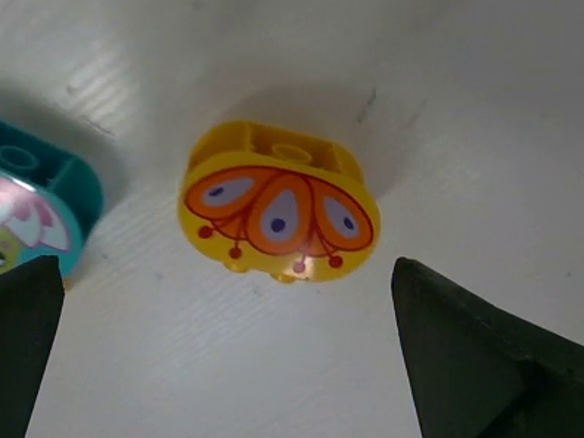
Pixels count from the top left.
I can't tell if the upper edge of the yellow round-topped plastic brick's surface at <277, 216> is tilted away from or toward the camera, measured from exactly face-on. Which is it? toward
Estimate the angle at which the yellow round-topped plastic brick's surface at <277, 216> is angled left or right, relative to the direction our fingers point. 0°
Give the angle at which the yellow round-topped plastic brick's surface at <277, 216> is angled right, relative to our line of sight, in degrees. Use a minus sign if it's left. 3
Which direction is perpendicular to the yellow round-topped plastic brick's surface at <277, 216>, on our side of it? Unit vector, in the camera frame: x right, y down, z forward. (0.06, 0.44, -0.90)
